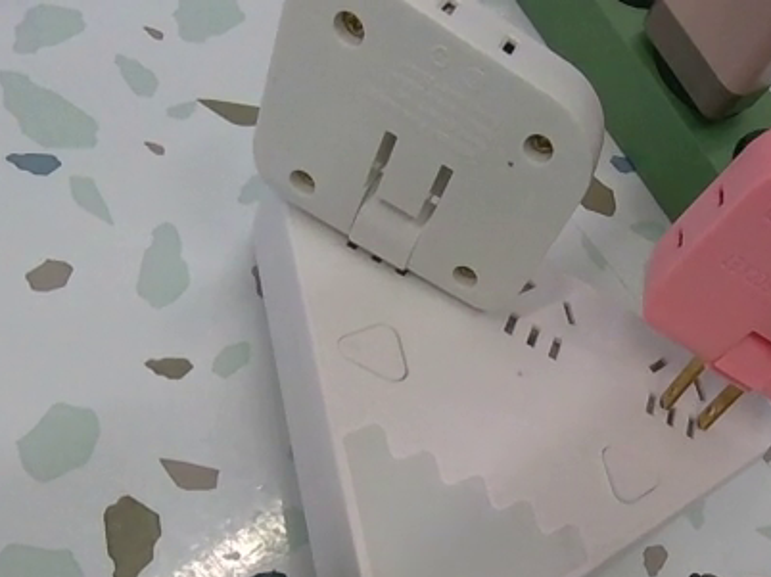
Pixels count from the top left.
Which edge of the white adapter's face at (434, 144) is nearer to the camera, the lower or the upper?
upper
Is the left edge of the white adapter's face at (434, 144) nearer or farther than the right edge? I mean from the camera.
farther
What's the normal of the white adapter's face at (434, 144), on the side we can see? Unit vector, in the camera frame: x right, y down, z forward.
(-0.35, 0.60, -0.72)
